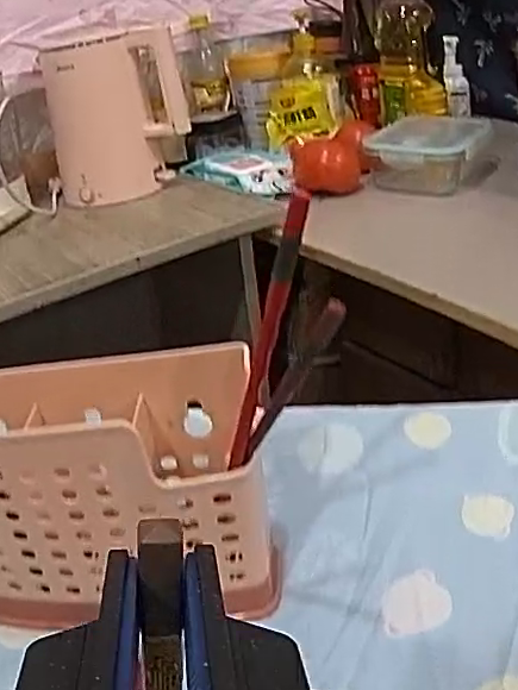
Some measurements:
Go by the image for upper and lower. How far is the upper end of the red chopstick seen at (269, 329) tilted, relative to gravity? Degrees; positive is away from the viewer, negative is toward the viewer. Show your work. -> Ends: upper (302, 190); lower (233, 469)
Axis, lower to upper (right, down, forward): x=0.22, y=-0.87, z=-0.44
Up: x=-0.13, y=-0.86, z=-0.50
Result: 2
